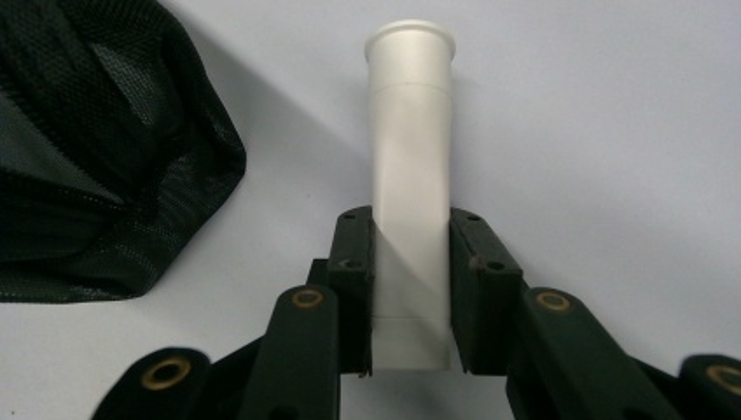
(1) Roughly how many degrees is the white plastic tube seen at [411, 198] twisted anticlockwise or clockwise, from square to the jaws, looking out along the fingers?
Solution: clockwise by 1°
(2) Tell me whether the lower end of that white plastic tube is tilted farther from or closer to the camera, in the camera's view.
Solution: closer to the camera
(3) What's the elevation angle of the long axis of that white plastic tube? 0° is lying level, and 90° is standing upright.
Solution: 7°
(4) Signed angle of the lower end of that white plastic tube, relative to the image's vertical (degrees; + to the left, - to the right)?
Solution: 1
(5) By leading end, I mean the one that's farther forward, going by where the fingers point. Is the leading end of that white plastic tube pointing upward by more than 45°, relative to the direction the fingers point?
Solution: yes
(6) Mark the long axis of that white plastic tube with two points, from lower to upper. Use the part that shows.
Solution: [409, 370] and [413, 21]
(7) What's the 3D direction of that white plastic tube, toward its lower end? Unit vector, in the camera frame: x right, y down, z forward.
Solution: [-0.02, 0.99, -0.12]
